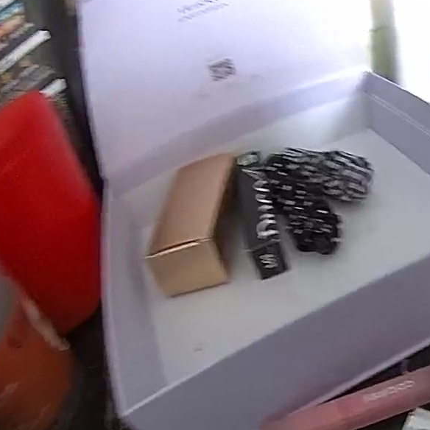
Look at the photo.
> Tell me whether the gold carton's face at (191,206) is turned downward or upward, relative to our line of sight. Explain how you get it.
Normal (right, down, forward): x=-0.35, y=-0.78, z=-0.51
Result: up
